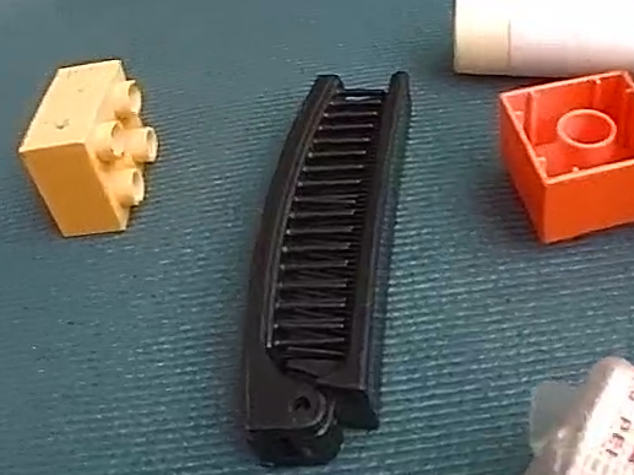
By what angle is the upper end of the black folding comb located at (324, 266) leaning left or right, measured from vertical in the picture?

Right by 9°

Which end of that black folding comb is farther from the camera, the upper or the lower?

Upper

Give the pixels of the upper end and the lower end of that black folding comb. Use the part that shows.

(361, 64) and (300, 470)

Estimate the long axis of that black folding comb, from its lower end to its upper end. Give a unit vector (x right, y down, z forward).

(0.13, -0.75, 0.65)

